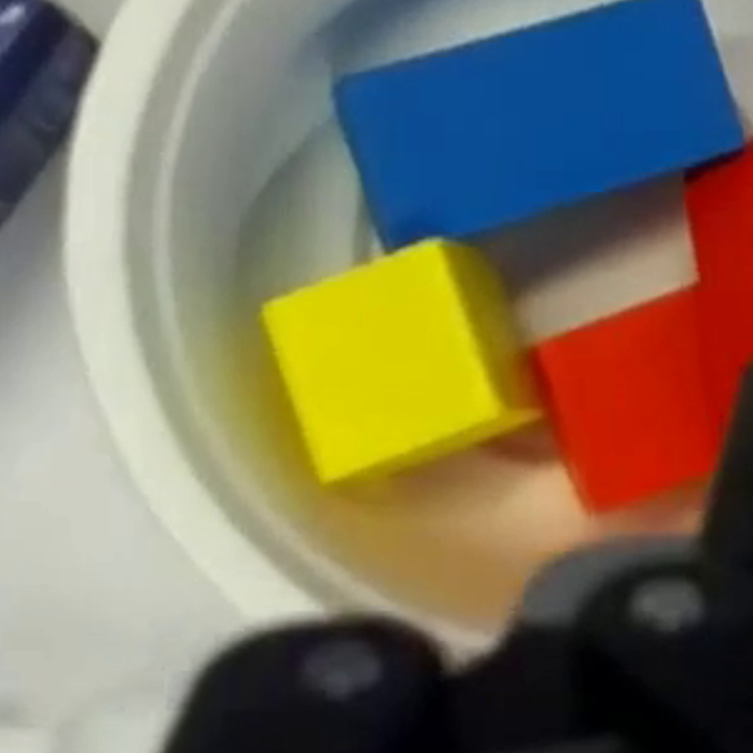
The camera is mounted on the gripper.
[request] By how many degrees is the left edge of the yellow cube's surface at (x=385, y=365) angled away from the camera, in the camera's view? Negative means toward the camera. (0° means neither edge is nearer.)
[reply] 13
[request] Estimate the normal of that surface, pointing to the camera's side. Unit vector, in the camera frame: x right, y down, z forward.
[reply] (-0.23, -0.05, -0.97)
